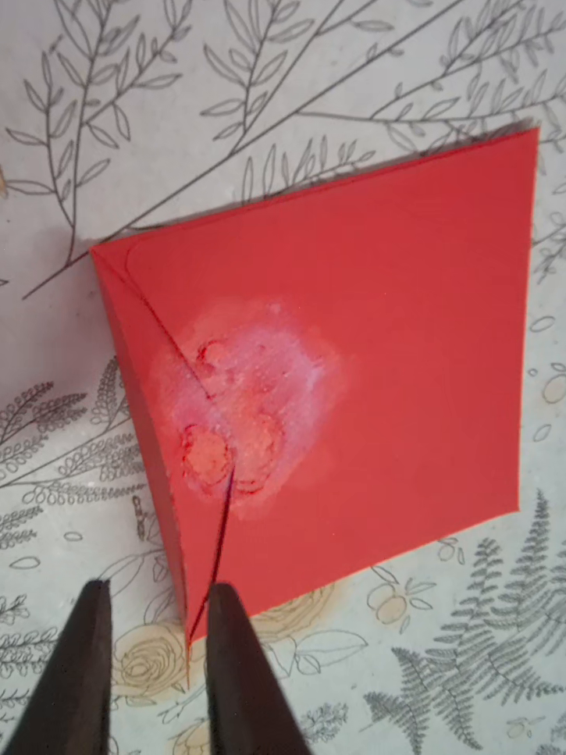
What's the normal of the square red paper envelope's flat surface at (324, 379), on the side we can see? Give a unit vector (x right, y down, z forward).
[0.41, 0.42, -0.81]
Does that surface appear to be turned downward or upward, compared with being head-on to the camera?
downward
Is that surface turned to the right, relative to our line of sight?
yes
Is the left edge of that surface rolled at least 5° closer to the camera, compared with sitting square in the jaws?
yes
